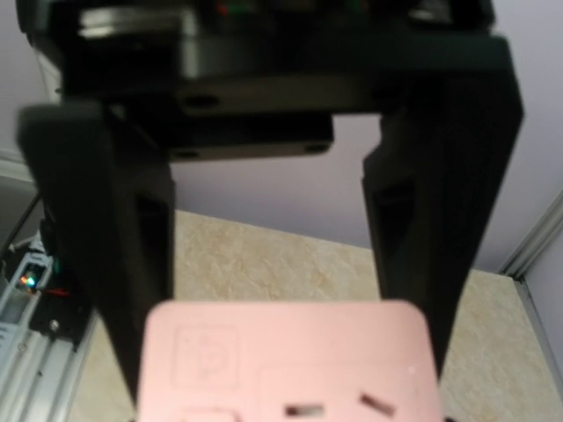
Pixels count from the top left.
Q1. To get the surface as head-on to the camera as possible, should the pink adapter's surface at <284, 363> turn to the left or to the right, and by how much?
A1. Turn it left by 3°

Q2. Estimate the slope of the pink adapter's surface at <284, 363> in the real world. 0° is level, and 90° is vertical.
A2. 19°

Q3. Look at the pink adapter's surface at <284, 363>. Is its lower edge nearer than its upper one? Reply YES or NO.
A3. YES

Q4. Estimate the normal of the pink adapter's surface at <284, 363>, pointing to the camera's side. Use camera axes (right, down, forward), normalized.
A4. (0.05, -0.56, -0.83)

